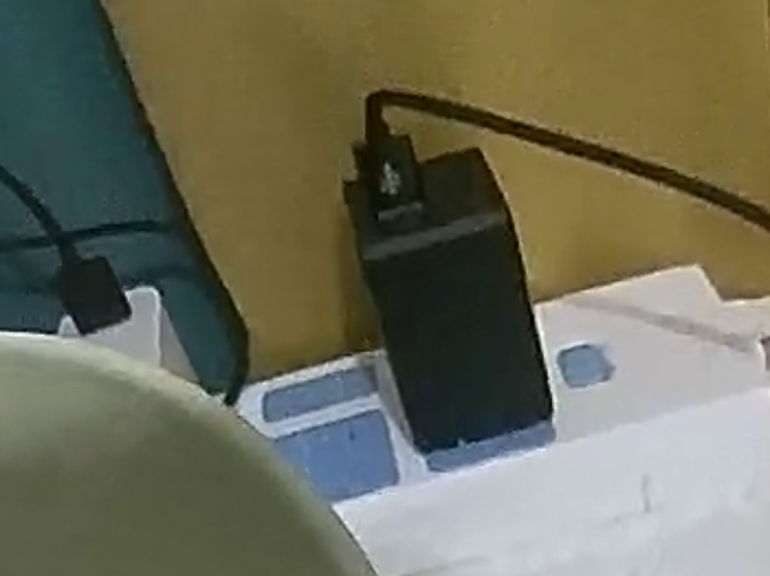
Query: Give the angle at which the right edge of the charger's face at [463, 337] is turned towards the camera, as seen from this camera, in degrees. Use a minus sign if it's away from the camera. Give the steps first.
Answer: Normal (right, down, forward): x=0.03, y=0.53, z=-0.85
Result: -5
